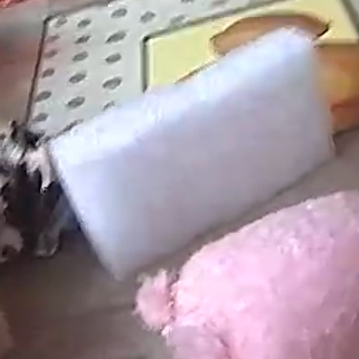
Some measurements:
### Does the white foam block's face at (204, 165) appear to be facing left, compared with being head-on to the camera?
Nope.

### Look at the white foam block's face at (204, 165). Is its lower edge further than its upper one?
Yep.

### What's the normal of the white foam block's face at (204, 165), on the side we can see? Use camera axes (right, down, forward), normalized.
(0.45, 0.44, -0.78)

